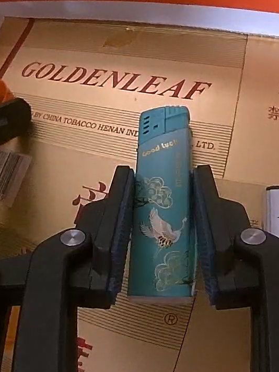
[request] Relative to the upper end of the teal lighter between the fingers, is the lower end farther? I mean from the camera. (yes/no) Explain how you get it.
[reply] Ends: lower (163, 301); upper (163, 106)
Axis, upper to lower (right, down, forward): [-0.04, 0.92, -0.39]
Result: no
